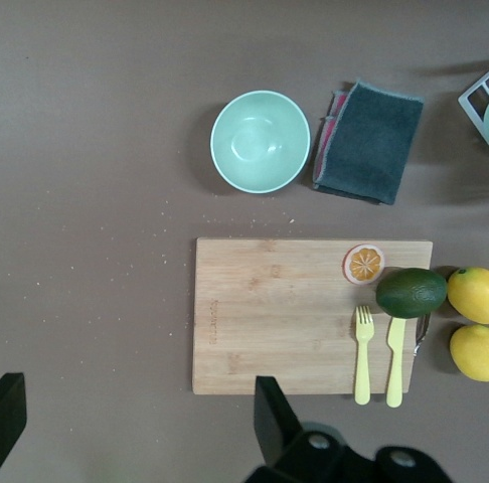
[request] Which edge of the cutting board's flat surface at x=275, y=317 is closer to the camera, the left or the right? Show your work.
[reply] Normal (right, down, forward): x=0.19, y=0.22, z=-0.96
Result: left
